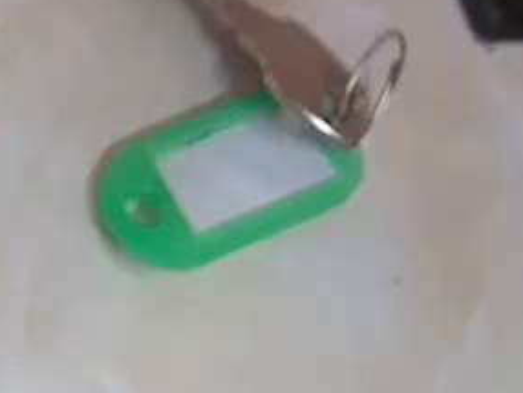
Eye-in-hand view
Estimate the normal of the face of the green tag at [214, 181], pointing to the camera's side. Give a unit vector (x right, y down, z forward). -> (0.64, -0.31, -0.70)
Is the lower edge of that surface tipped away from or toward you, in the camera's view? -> toward
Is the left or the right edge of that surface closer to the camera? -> left
